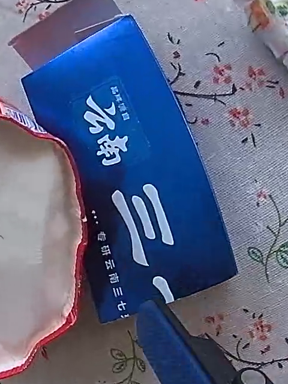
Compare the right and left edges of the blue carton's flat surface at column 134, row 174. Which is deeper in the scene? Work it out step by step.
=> Normal (right, down, forward): (-0.27, -0.02, -0.96)
Result: Left
